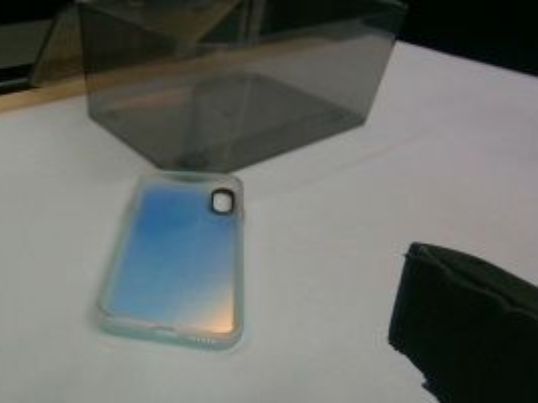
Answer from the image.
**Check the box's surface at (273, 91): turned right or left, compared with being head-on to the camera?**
right

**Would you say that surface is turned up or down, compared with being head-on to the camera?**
down

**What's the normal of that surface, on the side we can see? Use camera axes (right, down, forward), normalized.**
(0.71, 0.48, -0.52)

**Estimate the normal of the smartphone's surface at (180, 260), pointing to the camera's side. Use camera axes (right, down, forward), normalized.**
(0.18, -0.83, -0.53)

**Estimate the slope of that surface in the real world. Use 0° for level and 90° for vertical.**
0 degrees

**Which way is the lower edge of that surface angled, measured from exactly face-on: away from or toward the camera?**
toward

